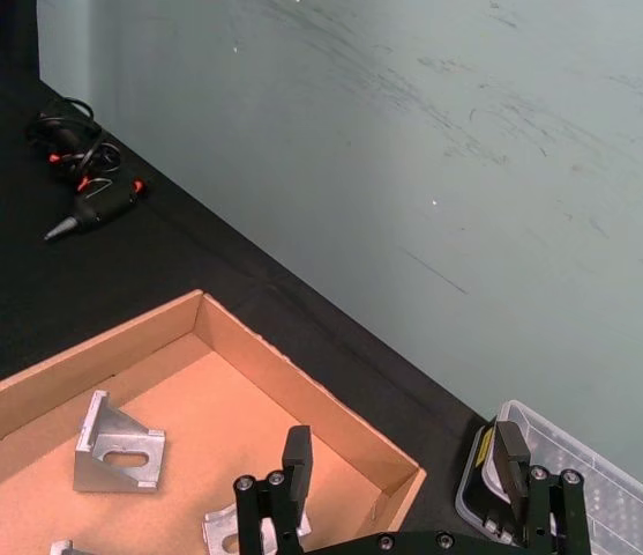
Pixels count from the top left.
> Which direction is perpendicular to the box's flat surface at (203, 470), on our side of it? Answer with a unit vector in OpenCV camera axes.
x=0.36, y=-0.74, z=-0.57
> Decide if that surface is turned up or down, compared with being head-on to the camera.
Up
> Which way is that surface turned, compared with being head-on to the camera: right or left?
Right
